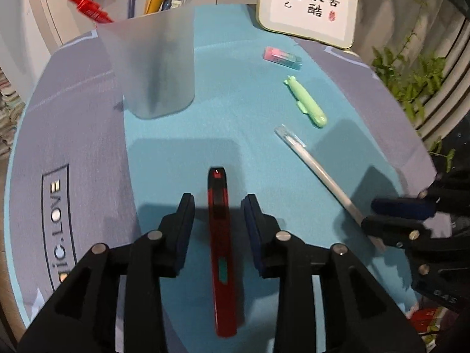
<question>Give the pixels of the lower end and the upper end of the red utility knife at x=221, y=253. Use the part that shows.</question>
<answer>x=228, y=338 and x=216, y=166</answer>
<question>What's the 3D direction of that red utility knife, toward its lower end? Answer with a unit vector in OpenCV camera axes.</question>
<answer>[0.10, 0.92, -0.38]</answer>
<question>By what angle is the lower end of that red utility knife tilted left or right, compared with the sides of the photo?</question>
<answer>4° right</answer>
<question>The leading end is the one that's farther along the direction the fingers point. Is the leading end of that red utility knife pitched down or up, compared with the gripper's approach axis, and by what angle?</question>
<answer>45° up</answer>
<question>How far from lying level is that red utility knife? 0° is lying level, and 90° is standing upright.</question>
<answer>2°</answer>
